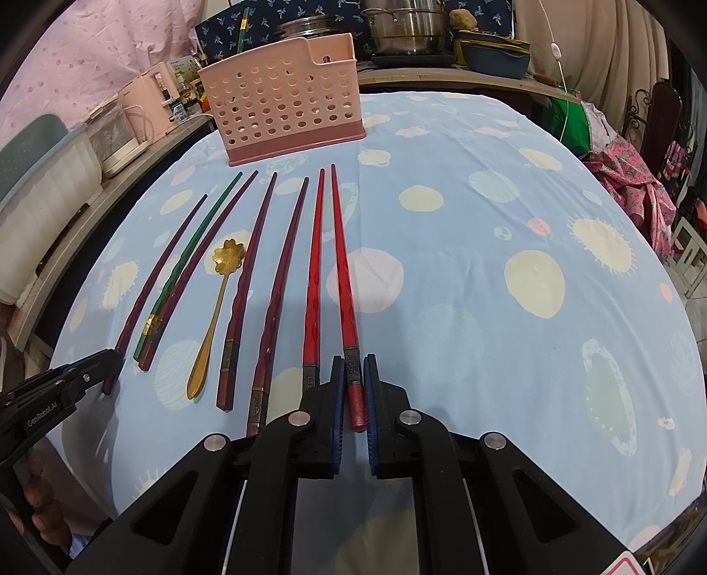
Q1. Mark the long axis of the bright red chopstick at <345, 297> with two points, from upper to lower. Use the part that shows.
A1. <332, 164> and <360, 431>

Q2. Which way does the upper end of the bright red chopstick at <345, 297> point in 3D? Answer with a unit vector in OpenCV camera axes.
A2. x=-0.10, y=-0.76, z=0.65

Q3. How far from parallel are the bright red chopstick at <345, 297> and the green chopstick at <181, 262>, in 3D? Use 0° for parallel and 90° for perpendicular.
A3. 11 degrees

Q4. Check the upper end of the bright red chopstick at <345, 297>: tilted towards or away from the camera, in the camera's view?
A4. away

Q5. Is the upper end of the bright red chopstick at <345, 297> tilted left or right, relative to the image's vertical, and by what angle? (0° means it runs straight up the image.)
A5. left by 6 degrees

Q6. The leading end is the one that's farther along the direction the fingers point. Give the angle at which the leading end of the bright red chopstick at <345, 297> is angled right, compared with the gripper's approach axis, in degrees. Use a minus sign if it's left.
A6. -7

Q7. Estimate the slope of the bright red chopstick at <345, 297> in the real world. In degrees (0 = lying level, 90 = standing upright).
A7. 2 degrees

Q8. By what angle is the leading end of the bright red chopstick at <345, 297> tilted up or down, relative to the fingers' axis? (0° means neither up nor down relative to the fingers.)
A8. up by 37 degrees

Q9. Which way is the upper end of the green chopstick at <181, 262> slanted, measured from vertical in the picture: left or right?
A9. right

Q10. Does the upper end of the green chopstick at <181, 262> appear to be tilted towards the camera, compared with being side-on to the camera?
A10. no

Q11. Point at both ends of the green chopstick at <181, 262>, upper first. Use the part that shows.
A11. <242, 172> and <135, 360>

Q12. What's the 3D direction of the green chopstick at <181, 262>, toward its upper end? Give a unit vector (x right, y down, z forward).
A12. x=0.09, y=-0.79, z=0.61

